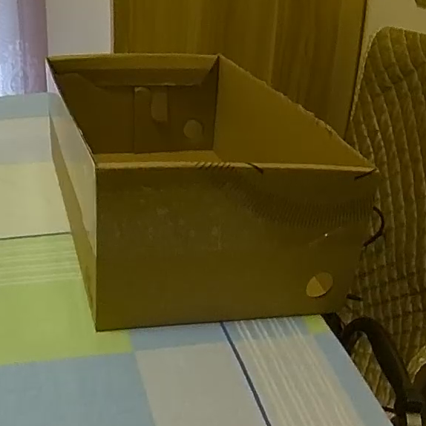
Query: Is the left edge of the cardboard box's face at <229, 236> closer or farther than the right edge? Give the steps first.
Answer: Normal (right, down, forward): [0.32, 0.46, -0.83]
Result: Closer
